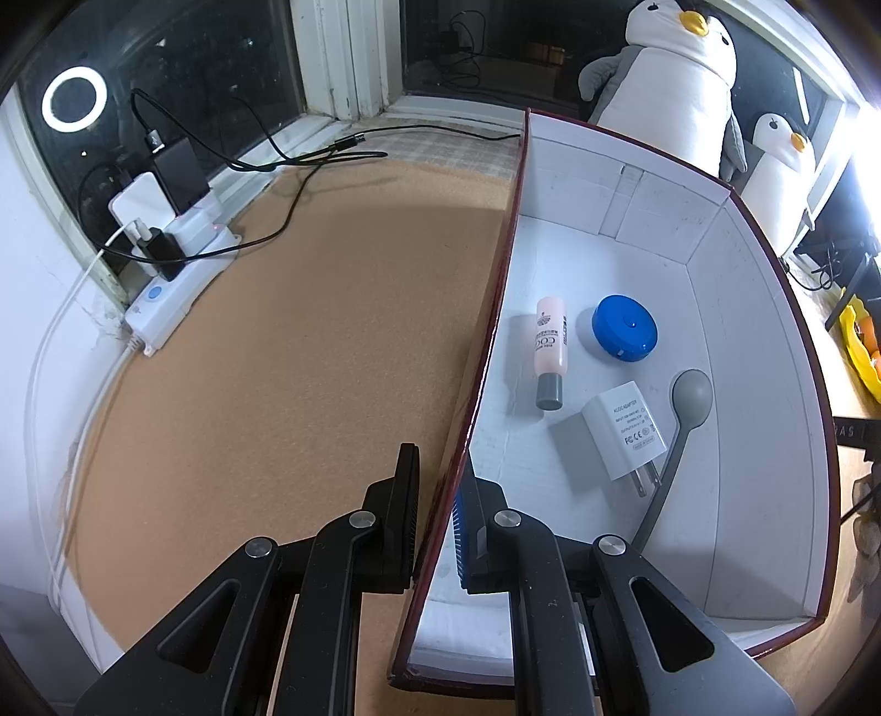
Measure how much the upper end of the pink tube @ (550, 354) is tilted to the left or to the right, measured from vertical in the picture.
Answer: Right by 1°.
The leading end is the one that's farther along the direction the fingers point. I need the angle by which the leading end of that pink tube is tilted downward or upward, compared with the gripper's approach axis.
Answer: Up by 50°.
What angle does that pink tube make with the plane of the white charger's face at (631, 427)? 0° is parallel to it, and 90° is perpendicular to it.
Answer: 5°.
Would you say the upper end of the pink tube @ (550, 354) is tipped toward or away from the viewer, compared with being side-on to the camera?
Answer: Away.
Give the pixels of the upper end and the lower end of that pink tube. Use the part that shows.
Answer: (550, 296) and (548, 411)
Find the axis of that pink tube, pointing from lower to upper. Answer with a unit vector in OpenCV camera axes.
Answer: [0.16, -0.88, 0.44]
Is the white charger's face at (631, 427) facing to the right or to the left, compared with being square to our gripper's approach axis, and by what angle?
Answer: Left by 1°.
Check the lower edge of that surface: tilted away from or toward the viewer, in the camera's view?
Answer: Toward.
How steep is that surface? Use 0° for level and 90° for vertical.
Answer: 1°.
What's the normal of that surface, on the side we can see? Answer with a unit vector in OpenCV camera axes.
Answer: [0.02, -0.52, -0.85]
